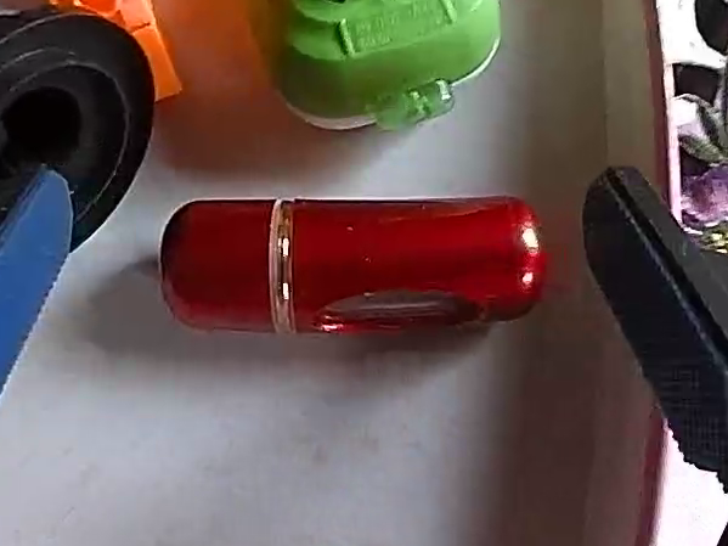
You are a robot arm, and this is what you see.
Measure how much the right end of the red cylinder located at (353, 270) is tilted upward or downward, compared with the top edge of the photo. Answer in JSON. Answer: {"direction": "up", "degrees": 2}
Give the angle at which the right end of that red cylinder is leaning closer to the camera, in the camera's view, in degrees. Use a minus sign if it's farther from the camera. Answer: 1
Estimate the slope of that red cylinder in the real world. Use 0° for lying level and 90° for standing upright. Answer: 0°
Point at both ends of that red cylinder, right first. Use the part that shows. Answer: (546, 255) and (159, 271)
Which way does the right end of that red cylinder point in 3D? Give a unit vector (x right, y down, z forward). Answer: (1.00, -0.04, 0.01)
